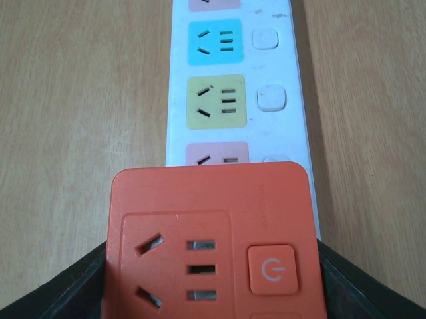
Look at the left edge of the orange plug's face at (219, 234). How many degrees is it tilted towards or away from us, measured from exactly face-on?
away by 2°
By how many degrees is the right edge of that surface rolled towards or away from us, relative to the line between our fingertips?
towards by 3°
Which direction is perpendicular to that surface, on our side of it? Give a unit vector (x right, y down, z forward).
(-0.06, -0.30, -0.95)
